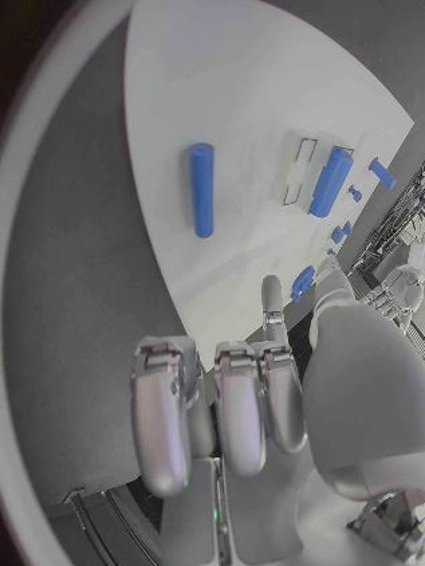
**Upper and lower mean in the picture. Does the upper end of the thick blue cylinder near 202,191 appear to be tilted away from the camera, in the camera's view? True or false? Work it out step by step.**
Ends: upper 203,143; lower 204,237
Axis, lower to upper (right, down, forward): [-0.07, -0.60, -0.80]
Result: False

